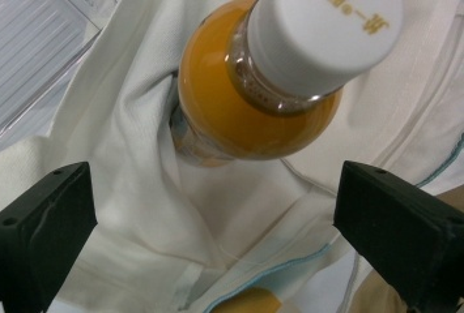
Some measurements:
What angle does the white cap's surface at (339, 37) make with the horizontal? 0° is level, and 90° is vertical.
4°
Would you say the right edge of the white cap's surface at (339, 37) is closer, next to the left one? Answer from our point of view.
nope
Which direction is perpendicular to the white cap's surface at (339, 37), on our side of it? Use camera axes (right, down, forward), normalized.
[0.21, 0.00, -0.98]
